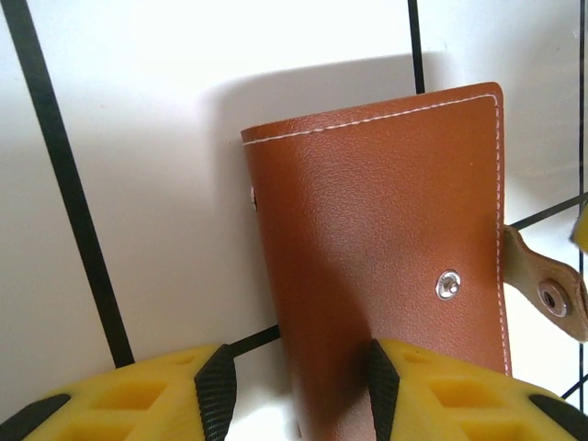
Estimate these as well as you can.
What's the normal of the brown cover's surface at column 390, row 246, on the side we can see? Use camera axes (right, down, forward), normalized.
(0.41, 0.17, -0.90)
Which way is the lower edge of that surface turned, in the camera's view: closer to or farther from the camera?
farther
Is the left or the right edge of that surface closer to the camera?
left
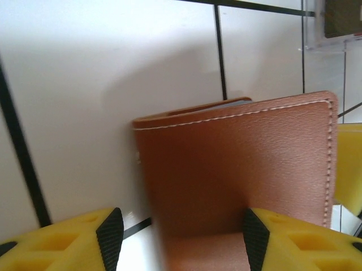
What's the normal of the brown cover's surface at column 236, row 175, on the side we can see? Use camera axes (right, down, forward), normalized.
(0.03, 0.29, -0.96)
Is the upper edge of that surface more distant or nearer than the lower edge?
nearer
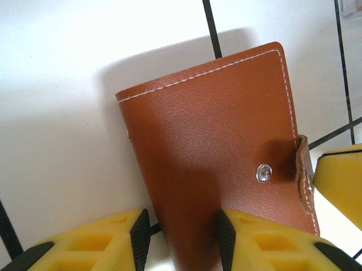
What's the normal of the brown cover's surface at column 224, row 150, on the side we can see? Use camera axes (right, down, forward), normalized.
(0.38, 0.07, -0.92)
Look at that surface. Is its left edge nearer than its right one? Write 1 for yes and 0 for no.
1
